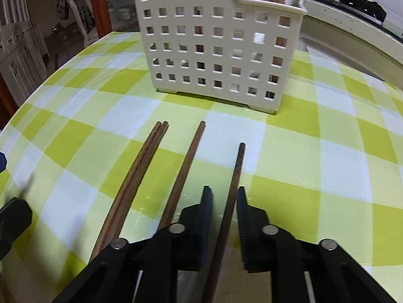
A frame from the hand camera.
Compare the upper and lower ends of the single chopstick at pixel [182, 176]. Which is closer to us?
The lower end

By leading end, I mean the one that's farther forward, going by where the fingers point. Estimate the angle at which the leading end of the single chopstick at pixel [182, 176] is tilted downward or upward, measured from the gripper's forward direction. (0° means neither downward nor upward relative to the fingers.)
Upward by 37 degrees

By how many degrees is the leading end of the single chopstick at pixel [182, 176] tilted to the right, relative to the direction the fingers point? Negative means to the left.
16

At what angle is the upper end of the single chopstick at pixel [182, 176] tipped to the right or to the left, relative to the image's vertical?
To the right by 21 degrees

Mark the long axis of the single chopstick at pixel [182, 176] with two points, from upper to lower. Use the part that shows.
[204, 121] and [161, 232]

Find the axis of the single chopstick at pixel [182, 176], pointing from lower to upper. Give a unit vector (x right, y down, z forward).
(0.29, -0.78, 0.55)

